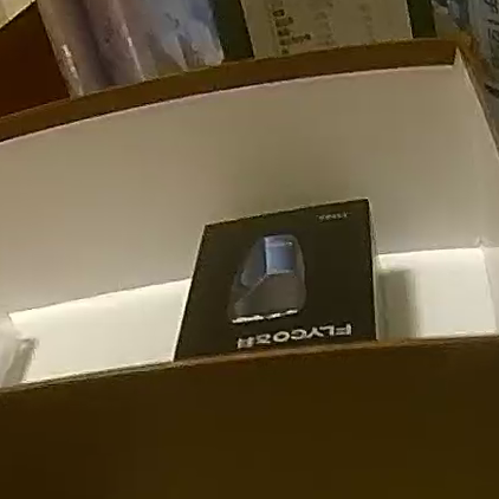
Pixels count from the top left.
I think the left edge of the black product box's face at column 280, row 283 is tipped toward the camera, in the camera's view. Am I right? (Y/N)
N
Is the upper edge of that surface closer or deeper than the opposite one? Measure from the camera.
deeper
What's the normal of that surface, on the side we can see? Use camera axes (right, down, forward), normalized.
x=-0.24, y=-0.85, z=-0.47
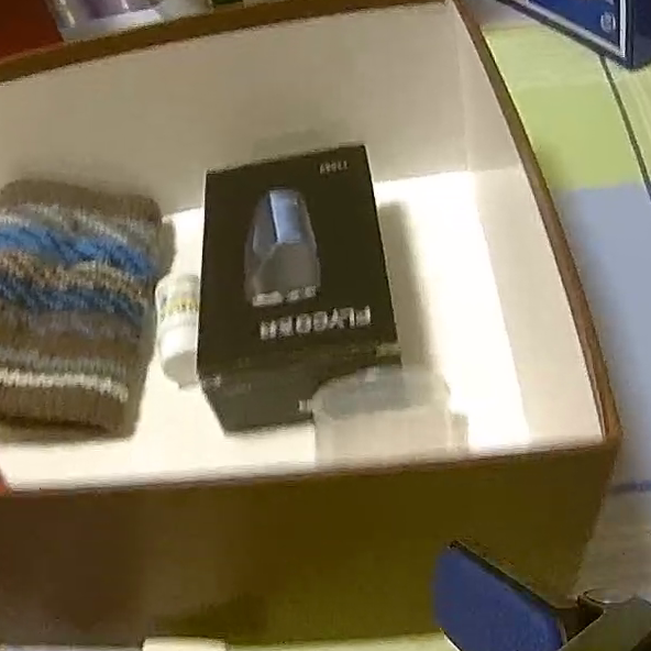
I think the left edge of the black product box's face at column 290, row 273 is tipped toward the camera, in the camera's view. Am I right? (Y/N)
N
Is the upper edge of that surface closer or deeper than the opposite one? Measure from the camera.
deeper
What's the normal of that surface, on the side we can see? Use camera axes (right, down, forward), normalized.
x=-0.16, y=-0.64, z=-0.75
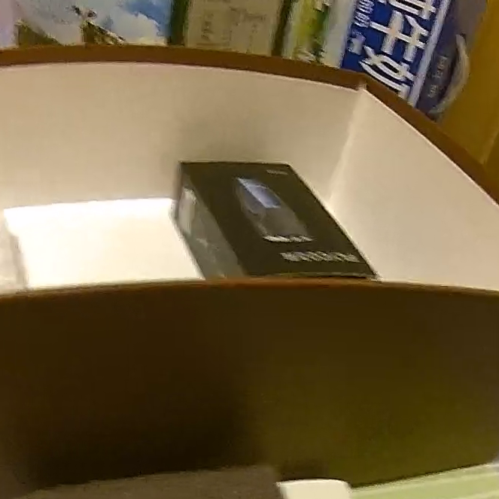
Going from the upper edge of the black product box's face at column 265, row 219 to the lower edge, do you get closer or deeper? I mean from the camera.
closer
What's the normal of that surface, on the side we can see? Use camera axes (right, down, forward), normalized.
x=0.19, y=-0.80, z=-0.56
